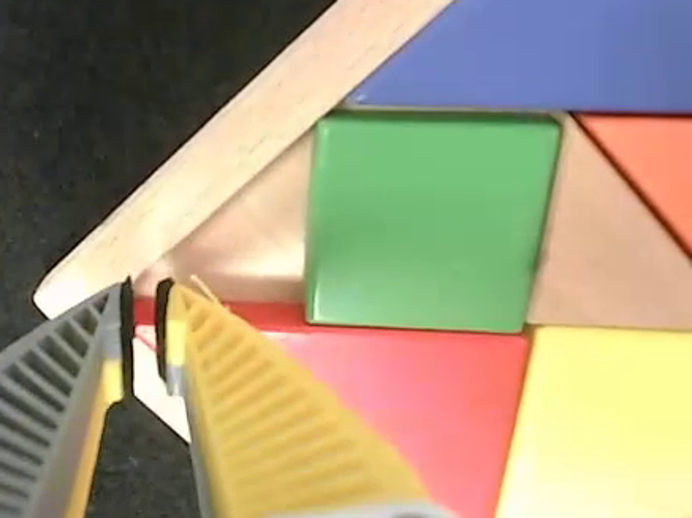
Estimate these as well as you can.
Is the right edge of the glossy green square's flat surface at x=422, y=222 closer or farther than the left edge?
farther
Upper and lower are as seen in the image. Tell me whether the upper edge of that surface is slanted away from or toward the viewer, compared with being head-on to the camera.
toward
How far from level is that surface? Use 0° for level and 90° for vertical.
1°
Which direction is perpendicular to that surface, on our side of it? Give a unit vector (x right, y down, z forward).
x=0.14, y=0.43, z=-0.89
